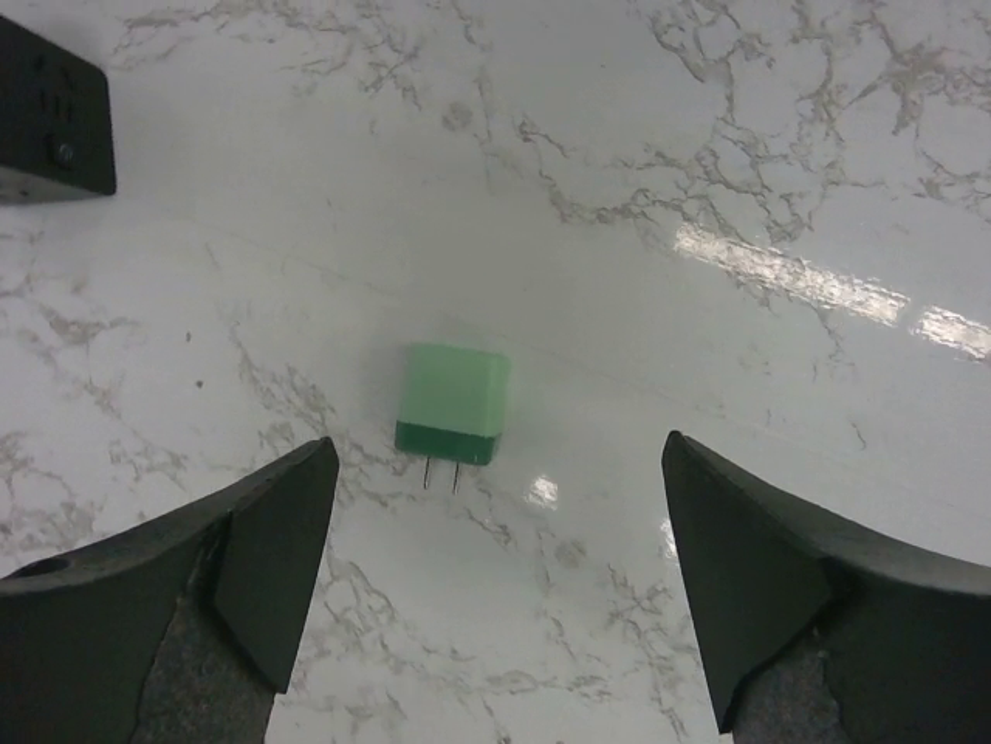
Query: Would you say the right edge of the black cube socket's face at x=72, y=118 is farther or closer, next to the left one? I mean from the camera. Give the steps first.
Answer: Normal (right, down, forward): (0.99, -0.01, -0.17)
Result: farther
